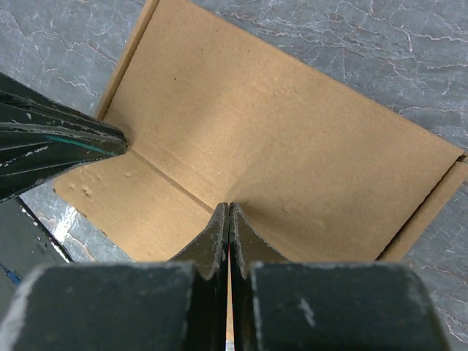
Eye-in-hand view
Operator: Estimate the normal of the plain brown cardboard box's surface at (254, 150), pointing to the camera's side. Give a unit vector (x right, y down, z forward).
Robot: [-0.30, 0.04, -0.95]
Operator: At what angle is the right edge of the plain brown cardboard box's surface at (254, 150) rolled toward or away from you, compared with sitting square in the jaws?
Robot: 18° toward.
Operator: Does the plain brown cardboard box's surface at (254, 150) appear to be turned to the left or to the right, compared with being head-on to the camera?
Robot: Left.
